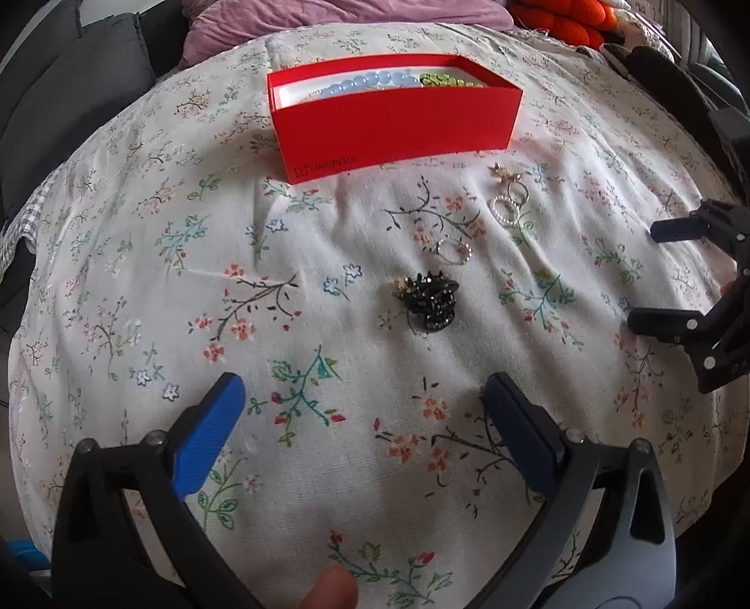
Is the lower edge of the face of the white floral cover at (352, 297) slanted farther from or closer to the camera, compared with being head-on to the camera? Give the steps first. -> Normal (right, down, forward): x=-0.01, y=-0.45, z=-0.89
Result: Closer to the camera.
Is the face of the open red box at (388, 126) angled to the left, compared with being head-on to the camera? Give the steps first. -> Normal (right, down, forward): x=0.30, y=0.84, z=-0.45
Result: Nope.
